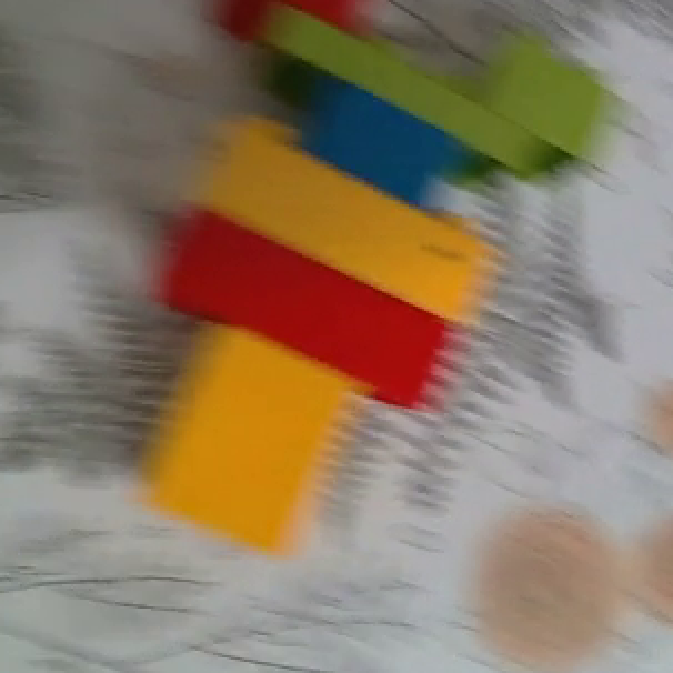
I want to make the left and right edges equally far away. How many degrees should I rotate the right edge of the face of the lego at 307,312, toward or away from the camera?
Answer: turn it toward the camera by 7°
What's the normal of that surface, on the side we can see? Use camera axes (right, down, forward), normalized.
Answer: (0.16, 0.02, -0.99)
